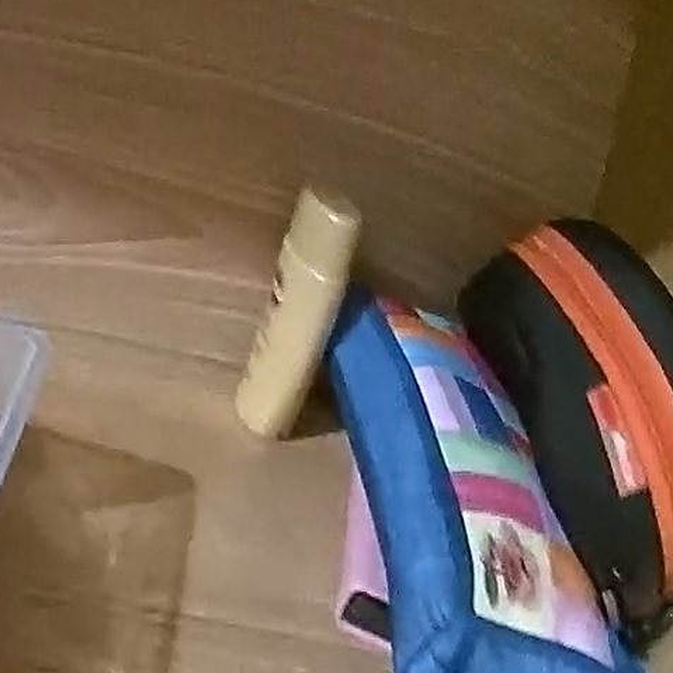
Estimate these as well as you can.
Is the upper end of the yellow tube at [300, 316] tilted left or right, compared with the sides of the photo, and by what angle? 18° right.
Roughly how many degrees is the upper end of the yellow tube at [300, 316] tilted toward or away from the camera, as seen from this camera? 25° toward.
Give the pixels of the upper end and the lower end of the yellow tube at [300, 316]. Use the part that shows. [335, 194] and [257, 436]
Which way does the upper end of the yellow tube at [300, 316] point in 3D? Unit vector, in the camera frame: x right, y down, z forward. (0.35, -0.84, -0.42)
